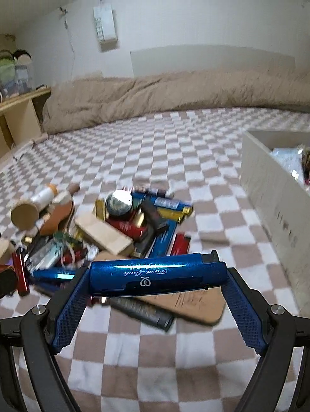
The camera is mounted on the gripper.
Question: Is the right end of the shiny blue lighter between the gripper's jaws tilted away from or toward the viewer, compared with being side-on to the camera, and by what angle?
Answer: 2° toward

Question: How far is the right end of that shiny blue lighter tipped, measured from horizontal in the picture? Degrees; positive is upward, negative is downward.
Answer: 5

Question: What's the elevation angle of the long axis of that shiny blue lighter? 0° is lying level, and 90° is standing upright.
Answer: 6°

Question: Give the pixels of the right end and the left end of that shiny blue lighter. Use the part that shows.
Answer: column 226, row 267 and column 88, row 280

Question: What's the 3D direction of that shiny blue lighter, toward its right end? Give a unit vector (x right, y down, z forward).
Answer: [0.99, -0.10, -0.01]

